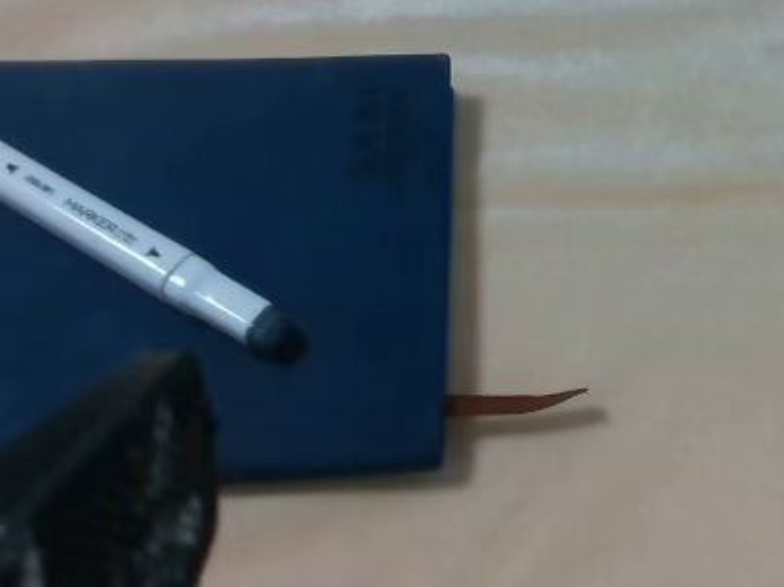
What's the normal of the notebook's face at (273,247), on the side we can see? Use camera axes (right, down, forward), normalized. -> x=-0.10, y=-0.48, z=-0.87
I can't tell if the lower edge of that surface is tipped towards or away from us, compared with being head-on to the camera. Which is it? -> Towards
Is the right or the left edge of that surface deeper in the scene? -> Left
